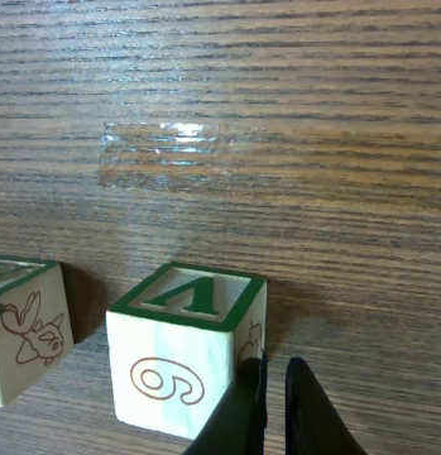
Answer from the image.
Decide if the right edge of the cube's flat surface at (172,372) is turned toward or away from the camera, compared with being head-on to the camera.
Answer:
Toward.
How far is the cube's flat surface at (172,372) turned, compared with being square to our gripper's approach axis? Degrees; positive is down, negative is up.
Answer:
-9
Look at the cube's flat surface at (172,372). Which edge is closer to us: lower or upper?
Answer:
Upper.
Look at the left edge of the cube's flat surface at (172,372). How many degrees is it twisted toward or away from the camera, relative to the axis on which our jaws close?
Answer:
Away by 13 degrees.
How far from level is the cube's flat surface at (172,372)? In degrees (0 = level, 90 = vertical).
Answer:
1 degree.
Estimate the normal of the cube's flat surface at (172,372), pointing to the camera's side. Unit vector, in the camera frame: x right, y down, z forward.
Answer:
x=-0.35, y=0.27, z=-0.90
